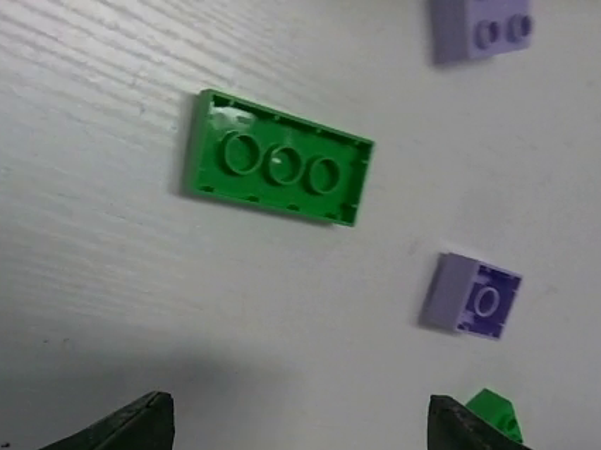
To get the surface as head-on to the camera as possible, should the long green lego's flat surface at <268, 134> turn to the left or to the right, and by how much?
turn it left by 25°
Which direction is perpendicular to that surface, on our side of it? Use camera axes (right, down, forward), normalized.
(0.47, 0.17, -0.86)
